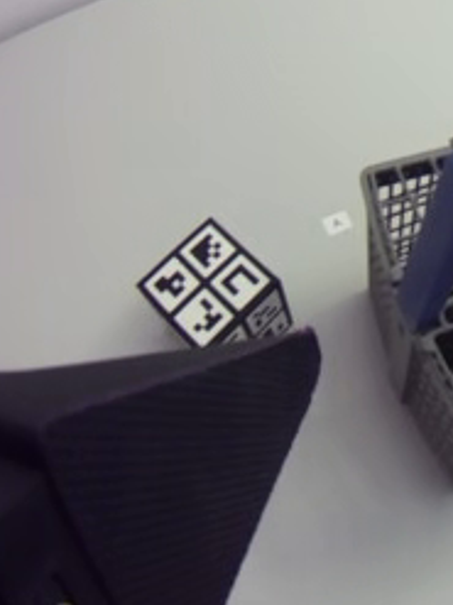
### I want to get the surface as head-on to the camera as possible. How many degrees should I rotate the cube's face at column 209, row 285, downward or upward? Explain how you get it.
Normal (right, down, forward): [-0.22, -0.41, -0.89]
Result: turn it 27° down

